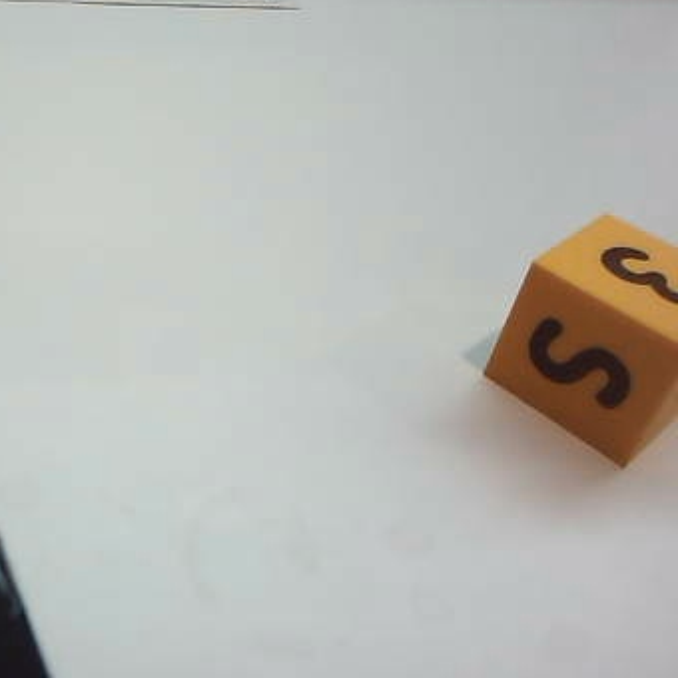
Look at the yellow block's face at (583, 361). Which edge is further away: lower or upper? The lower edge.
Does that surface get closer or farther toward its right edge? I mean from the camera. Closer.
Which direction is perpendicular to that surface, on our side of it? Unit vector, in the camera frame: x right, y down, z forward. (-0.59, 0.39, -0.70)
